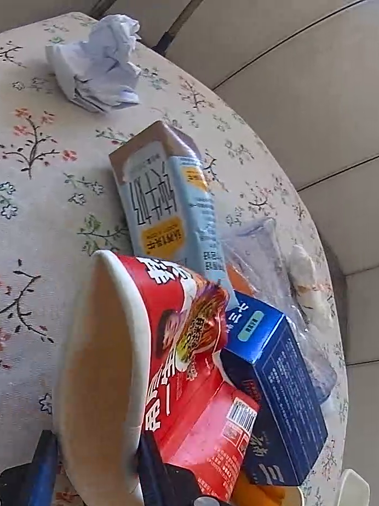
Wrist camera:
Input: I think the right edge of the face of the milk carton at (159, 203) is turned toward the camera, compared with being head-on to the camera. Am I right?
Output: Yes
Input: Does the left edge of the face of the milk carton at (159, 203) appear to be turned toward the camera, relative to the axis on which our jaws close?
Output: No
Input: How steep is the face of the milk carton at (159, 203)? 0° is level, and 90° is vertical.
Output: 87 degrees
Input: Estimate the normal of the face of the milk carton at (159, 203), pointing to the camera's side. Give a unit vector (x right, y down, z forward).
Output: [-0.62, -0.02, -0.78]
